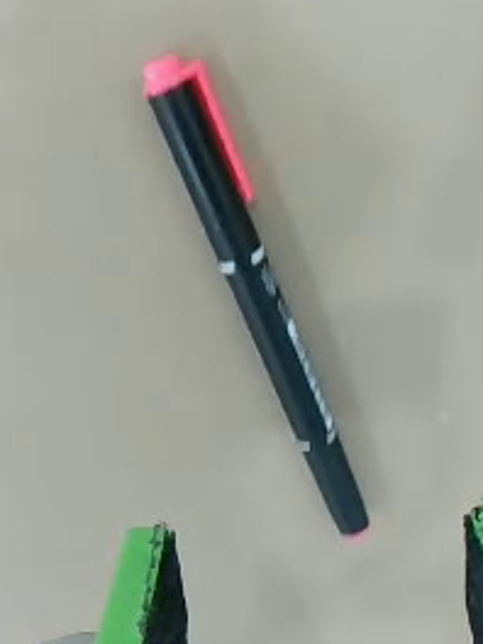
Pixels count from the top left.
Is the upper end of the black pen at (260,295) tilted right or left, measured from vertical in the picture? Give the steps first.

Ends: upper (164,56); lower (356,534)
Result: Left.

